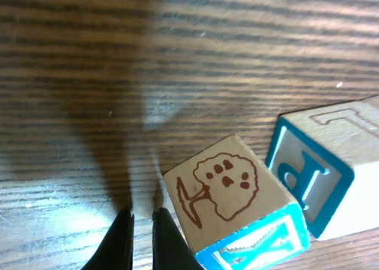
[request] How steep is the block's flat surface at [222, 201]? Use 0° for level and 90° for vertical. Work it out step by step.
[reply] Normal (right, down, forward): [-0.35, -0.57, -0.74]
Up: [0.34, 0.55, -0.76]
Result: 83 degrees
